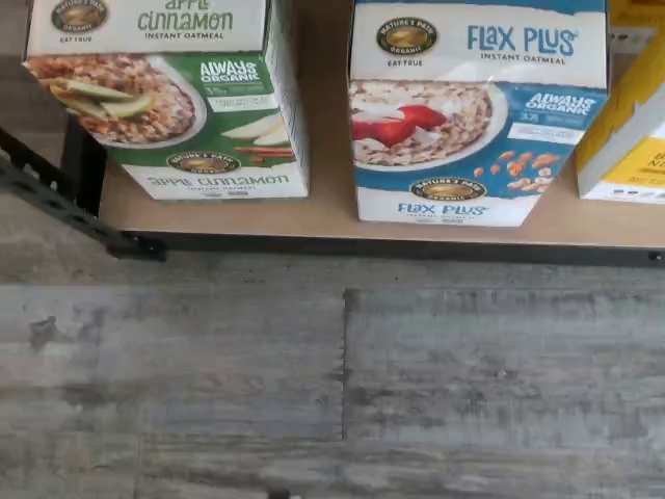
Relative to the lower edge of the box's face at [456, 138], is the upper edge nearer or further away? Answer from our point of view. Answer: nearer
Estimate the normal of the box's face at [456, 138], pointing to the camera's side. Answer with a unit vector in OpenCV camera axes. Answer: [-0.07, 0.94, -0.32]
